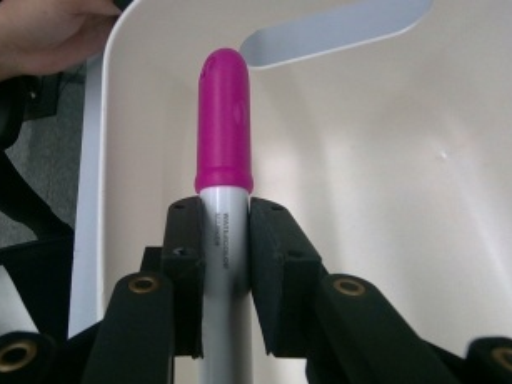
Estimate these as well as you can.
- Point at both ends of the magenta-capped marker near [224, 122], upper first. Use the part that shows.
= [223, 49] and [225, 191]
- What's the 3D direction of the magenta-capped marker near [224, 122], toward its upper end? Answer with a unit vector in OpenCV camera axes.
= [-0.04, -0.95, 0.30]
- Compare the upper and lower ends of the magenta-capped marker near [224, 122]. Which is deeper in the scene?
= Upper
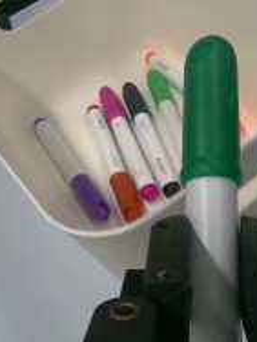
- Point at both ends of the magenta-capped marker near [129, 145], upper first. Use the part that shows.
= [103, 87] and [152, 200]
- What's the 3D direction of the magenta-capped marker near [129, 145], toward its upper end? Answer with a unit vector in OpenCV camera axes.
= [-0.30, -0.73, 0.61]
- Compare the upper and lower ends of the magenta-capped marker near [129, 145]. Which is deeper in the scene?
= Upper
